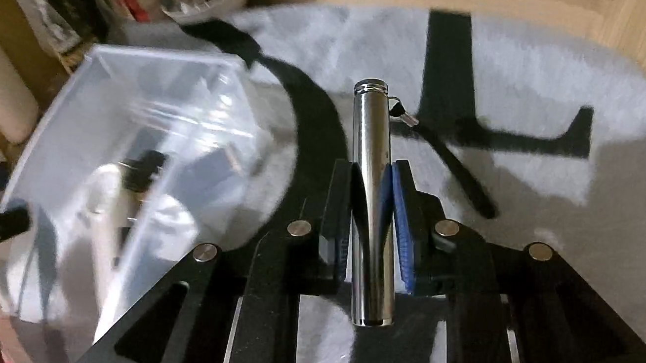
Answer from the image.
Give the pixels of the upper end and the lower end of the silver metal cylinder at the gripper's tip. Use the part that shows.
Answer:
[372, 79] and [374, 326]
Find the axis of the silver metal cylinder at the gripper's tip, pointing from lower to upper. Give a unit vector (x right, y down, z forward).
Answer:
(0.05, -0.97, 0.24)
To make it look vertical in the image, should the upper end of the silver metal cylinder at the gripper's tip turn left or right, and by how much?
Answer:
turn it right by 1 degree
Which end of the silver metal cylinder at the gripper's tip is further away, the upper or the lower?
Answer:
upper
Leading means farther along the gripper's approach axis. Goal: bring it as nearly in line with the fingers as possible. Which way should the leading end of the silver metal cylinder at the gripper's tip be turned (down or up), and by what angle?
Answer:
turn it down by 45 degrees
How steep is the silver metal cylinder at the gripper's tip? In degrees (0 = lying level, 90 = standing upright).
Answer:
10 degrees
